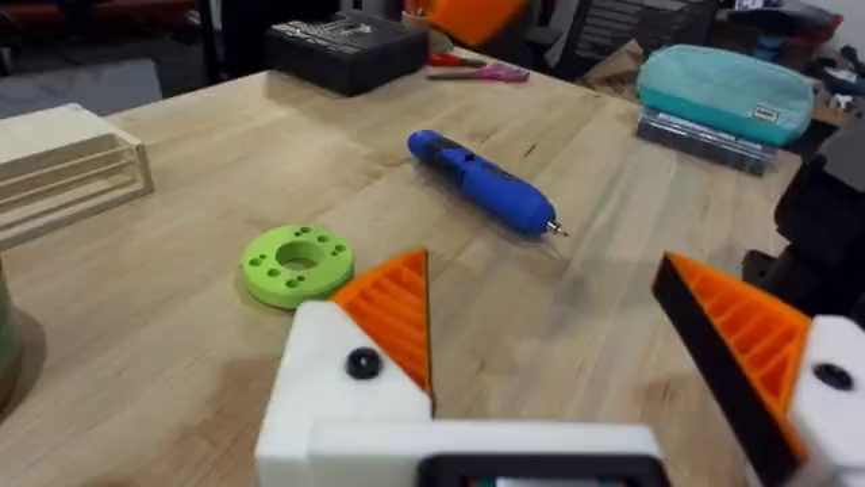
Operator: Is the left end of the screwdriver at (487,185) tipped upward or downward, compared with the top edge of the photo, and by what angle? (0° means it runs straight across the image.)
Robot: 34° up
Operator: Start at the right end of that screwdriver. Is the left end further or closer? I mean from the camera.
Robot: Further
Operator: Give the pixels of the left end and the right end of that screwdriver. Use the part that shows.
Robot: (411,133) and (564,237)
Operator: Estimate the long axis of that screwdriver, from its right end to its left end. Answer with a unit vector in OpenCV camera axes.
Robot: x=-0.63, y=-0.54, z=0.56
